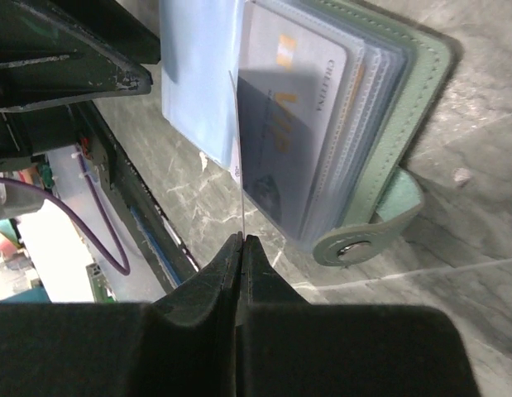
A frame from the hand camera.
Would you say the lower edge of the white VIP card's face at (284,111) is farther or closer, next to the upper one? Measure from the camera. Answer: Farther.
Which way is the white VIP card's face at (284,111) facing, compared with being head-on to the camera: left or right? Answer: Left.
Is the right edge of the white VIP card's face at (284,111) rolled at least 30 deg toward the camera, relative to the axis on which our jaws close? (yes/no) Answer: Yes.
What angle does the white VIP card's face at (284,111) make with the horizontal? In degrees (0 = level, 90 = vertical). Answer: 3 deg.
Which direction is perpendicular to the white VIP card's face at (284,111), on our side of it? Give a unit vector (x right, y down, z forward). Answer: [-0.80, 0.33, -0.51]
